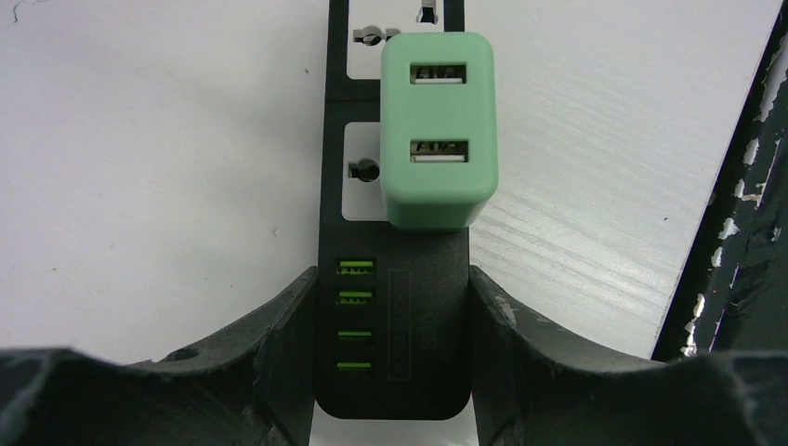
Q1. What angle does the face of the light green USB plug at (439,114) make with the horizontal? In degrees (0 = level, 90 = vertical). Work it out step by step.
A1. Normal (right, down, forward): [-0.06, -0.16, -0.98]
Up: [-0.05, -0.17, -0.99]
Result: 1 degree.

